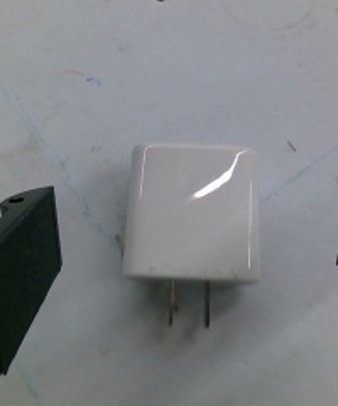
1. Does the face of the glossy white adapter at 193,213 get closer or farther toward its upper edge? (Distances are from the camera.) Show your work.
Normal (right, down, forward): [0.00, -0.30, -0.95]
Result: farther
